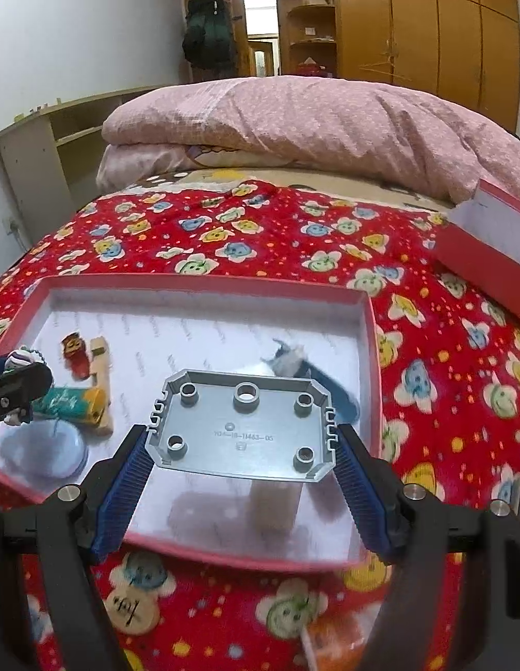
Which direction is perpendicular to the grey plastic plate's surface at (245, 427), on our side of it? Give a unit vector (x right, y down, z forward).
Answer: [0.06, -0.67, -0.74]
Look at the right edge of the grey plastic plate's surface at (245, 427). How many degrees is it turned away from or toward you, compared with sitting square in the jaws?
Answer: 1° away from me
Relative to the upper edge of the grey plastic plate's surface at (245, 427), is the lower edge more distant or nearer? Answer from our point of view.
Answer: nearer
